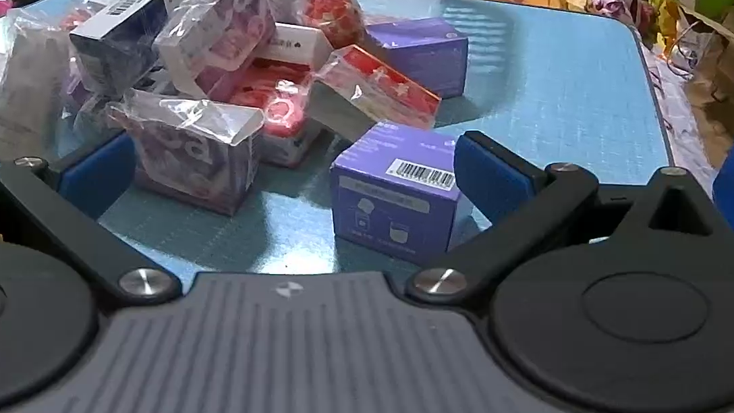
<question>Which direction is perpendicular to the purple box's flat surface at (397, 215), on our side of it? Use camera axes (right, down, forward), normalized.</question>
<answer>[-0.42, 0.56, -0.72]</answer>
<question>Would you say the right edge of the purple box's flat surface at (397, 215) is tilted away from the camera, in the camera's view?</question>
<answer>No.</answer>
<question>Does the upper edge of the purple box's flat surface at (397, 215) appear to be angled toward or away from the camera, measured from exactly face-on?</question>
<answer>Toward the camera.</answer>
